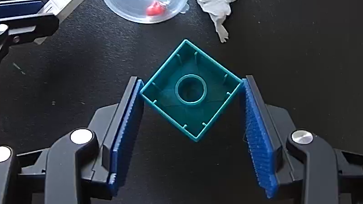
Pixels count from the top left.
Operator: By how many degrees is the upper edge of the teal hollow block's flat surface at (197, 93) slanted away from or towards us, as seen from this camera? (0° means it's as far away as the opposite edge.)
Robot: 10° away from us
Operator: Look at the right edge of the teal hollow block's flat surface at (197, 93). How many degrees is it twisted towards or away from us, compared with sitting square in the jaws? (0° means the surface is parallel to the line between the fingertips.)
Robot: 3° towards us
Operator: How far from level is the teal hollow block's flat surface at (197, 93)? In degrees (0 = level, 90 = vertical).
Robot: 7°
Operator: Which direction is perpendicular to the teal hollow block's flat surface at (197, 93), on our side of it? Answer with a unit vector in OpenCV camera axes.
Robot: x=-0.07, y=-0.15, z=-0.99
